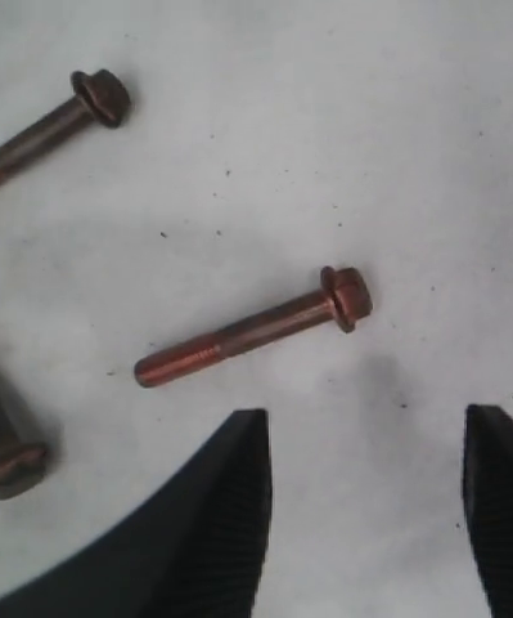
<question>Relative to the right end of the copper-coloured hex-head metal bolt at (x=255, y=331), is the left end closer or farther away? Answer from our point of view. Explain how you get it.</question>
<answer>Ends: left (x=135, y=377); right (x=367, y=288)
Axis, right to left (right, down, forward): [-0.88, 0.35, 0.31]
Result: Farther away.</answer>
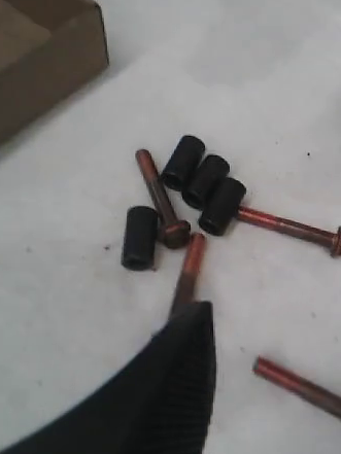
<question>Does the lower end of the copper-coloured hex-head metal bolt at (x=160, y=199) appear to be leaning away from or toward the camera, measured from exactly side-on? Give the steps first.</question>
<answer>Ends: lower (x=180, y=247); upper (x=140, y=149)
Axis, upper to lower (right, down, forward): [0.32, 0.80, -0.51]
Result: Toward.</answer>
